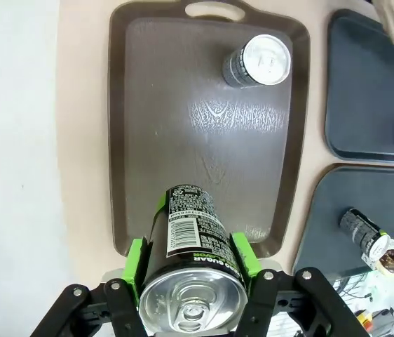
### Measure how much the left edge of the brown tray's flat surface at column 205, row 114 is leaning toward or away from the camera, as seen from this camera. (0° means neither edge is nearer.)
8° toward

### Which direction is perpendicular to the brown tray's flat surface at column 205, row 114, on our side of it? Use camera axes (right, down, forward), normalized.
(0.10, 0.30, -0.95)

